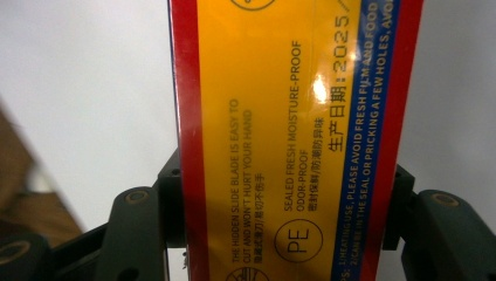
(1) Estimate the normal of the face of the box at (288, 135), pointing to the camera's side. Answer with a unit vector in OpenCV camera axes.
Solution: (-0.03, 0.27, -0.96)
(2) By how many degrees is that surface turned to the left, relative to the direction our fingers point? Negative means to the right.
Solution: 2
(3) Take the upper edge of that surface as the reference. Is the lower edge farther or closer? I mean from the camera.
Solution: Farther
